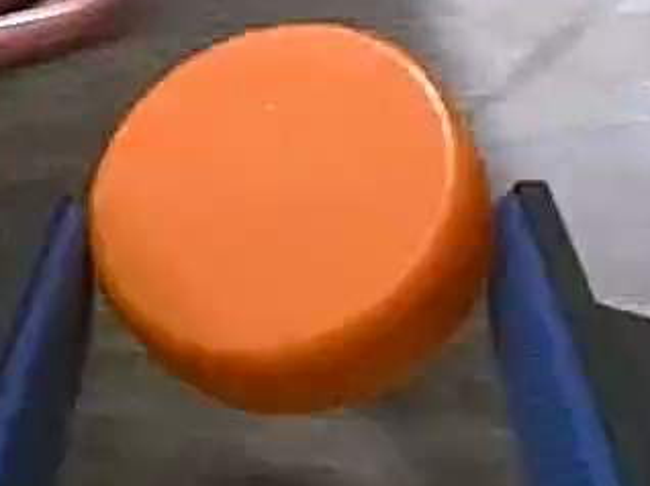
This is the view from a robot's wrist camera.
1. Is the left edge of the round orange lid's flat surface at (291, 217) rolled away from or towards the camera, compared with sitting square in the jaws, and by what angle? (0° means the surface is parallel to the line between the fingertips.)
14° away
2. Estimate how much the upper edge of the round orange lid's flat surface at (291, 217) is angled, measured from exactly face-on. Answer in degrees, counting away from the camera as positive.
24
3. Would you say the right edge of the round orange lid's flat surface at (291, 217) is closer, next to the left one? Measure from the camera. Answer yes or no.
yes
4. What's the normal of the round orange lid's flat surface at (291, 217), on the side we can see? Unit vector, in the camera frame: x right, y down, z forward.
(-0.22, -0.38, -0.90)
